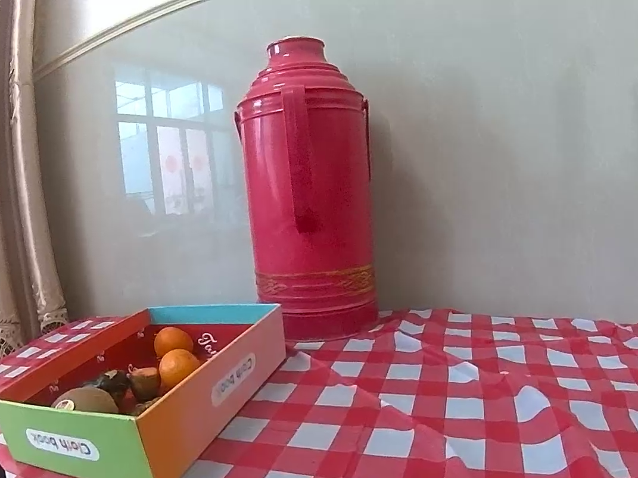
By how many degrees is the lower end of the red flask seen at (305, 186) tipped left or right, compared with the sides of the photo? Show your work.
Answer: Ends: lower (312, 339); upper (298, 37)
Result: Right by 3 deg
